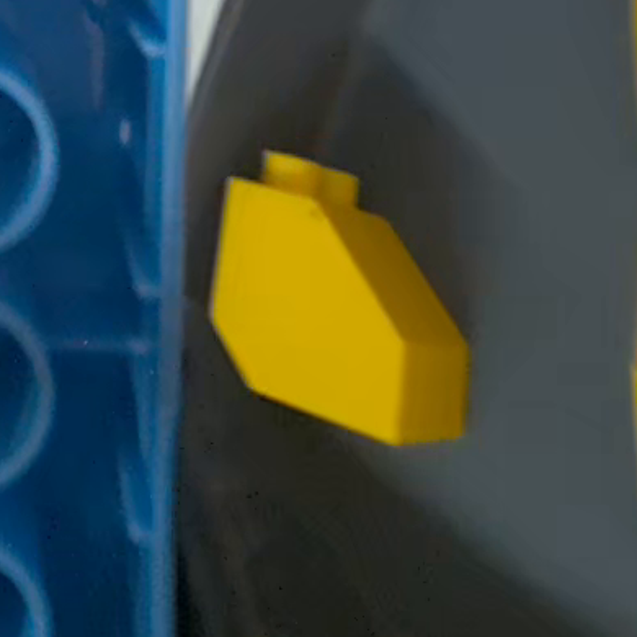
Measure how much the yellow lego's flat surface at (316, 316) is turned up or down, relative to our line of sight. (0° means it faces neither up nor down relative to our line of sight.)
1° down
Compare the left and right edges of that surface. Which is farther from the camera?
the left edge
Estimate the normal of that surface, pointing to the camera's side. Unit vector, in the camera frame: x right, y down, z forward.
[-0.36, 0.02, -0.93]
